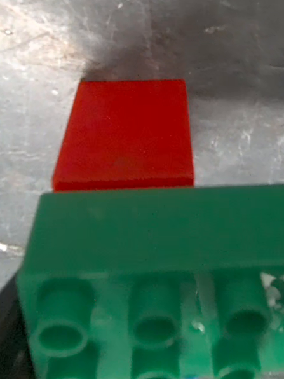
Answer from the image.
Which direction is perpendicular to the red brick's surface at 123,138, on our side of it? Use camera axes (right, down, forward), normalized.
[-0.04, -0.66, -0.75]
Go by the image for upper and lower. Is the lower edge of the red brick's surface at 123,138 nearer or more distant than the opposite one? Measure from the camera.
nearer
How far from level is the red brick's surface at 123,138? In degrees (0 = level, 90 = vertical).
87 degrees
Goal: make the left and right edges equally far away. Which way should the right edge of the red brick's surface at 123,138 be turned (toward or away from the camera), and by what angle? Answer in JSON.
{"turn": "away", "degrees": 5}
